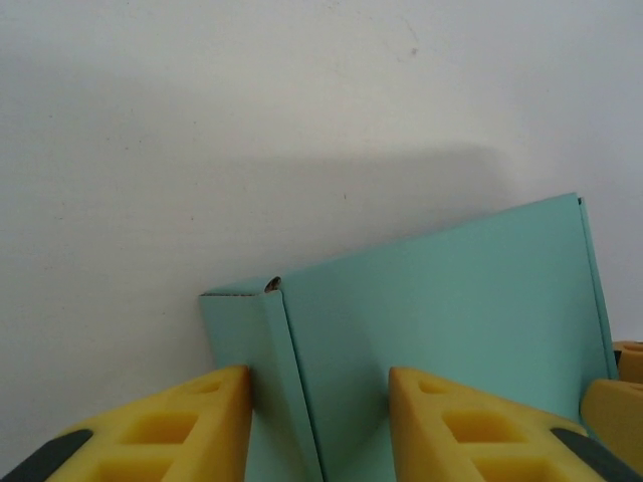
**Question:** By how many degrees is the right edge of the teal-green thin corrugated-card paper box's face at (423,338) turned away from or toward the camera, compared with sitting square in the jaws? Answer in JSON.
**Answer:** {"direction": "away", "degrees": 31}

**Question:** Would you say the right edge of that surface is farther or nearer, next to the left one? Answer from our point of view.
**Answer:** Farther.

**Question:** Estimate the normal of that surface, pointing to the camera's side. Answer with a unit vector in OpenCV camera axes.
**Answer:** [0.50, -0.10, -0.86]

